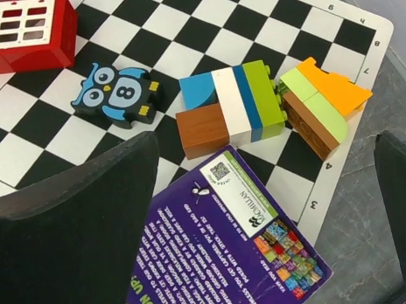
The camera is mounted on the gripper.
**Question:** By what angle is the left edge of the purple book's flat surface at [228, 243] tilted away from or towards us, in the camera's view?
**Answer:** 3 degrees away.

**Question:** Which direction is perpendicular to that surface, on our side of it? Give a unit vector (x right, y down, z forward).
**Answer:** x=-0.10, y=-0.35, z=-0.93

